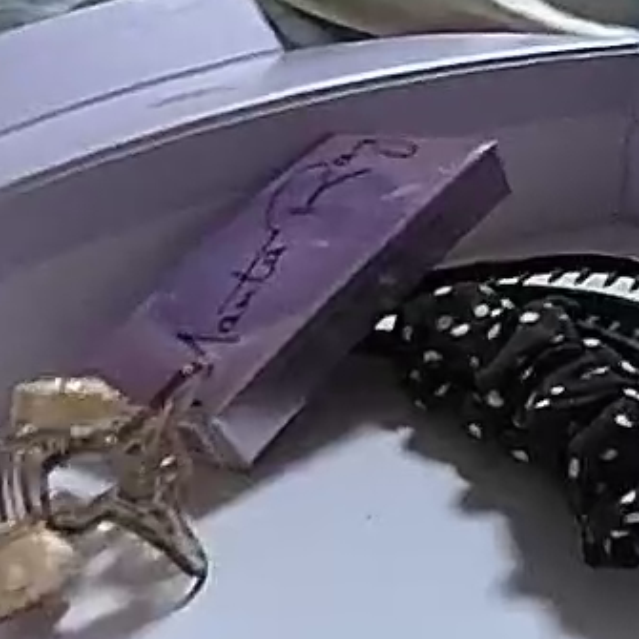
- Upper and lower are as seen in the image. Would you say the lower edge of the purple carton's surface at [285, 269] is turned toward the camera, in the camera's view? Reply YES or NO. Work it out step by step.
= Normal (right, down, forward): [-0.38, -0.73, -0.56]
Result: YES
